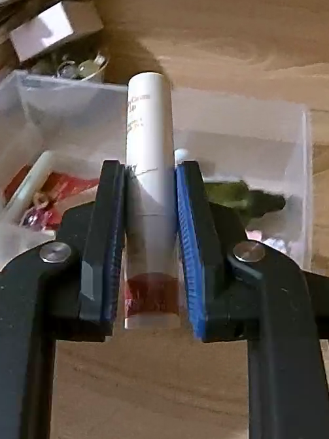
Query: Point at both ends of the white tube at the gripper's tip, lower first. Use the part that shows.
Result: 153,328 and 150,72
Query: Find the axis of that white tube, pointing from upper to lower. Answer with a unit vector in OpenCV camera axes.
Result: x=0.02, y=0.95, z=-0.31
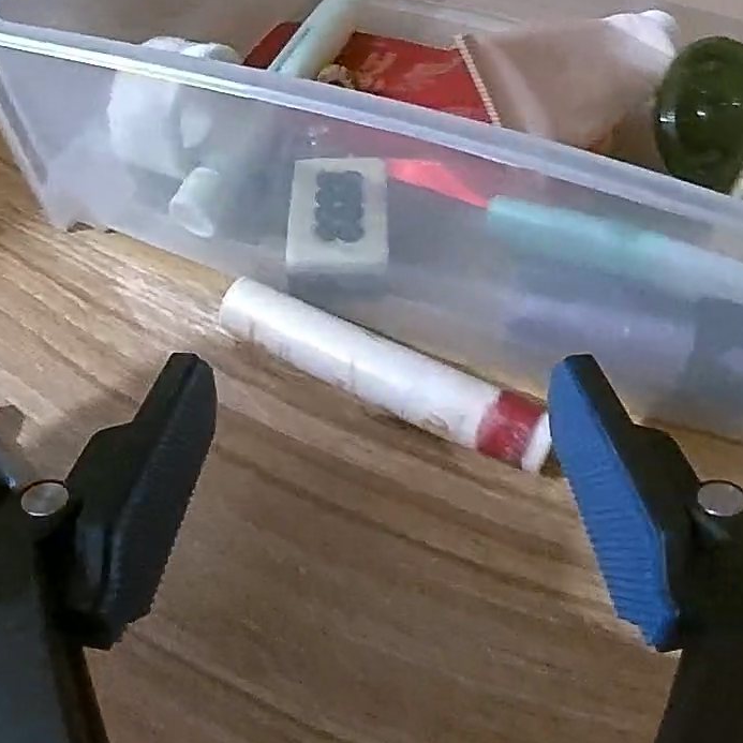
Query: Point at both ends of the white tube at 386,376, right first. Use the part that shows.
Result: 551,447 and 224,297
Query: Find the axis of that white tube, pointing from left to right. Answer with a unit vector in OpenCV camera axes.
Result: x=0.87, y=0.41, z=-0.27
